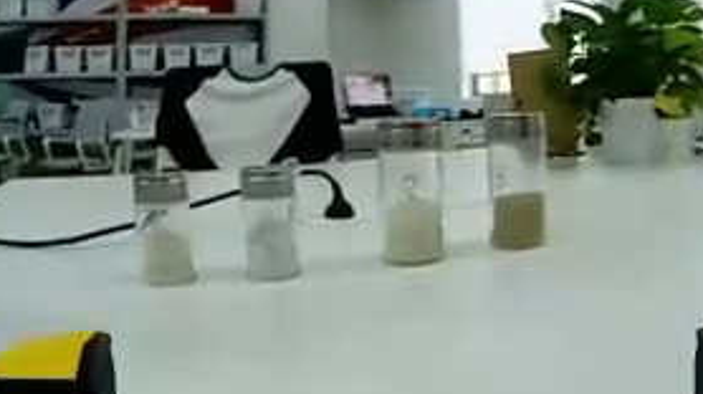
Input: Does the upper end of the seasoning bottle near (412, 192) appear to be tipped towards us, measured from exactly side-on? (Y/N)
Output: Y
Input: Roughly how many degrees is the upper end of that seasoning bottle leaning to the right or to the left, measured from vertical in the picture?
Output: to the left by 4 degrees
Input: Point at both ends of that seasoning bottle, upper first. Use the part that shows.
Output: (406, 120) and (418, 264)
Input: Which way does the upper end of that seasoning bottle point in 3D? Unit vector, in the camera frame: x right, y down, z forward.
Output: (-0.09, -0.98, -0.18)
